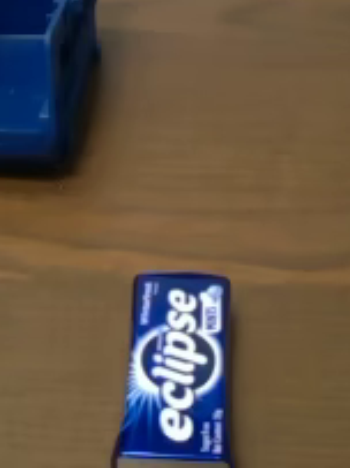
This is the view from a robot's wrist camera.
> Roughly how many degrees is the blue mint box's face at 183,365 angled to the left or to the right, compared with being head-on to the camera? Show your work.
Normal (right, down, forward): x=0.01, y=-0.72, z=-0.69
Result: 1° to the right.
